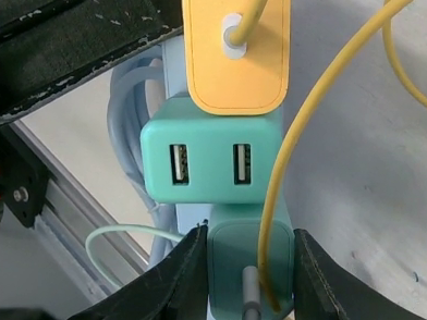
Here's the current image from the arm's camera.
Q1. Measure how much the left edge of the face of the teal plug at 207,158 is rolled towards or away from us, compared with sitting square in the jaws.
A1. 0 deg

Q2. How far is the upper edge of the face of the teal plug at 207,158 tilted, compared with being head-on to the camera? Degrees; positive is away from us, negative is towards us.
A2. -17

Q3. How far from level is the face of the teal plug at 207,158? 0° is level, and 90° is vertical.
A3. 34 deg

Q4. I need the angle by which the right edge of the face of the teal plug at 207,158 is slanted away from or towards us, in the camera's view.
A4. 6 deg towards us

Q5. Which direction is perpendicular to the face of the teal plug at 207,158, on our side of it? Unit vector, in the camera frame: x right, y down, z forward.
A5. x=-0.09, y=0.29, z=-0.95

